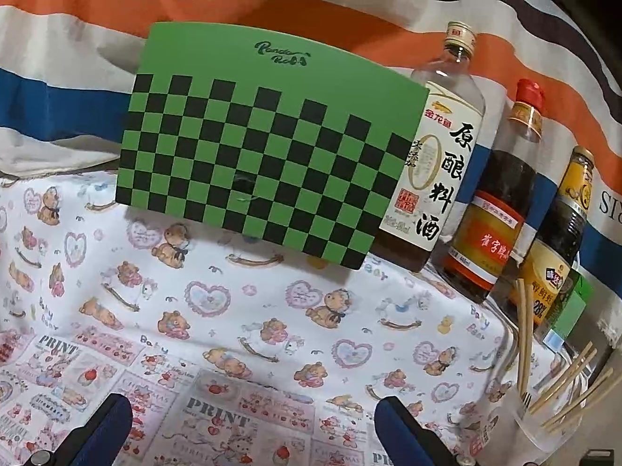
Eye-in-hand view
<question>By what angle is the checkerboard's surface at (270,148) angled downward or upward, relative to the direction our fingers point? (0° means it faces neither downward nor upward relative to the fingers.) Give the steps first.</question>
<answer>Normal (right, down, forward): [0.05, 0.31, -0.95]
Fingers: [-0.22, 0.01, 0.98]
Result: Downward by 19°</answer>
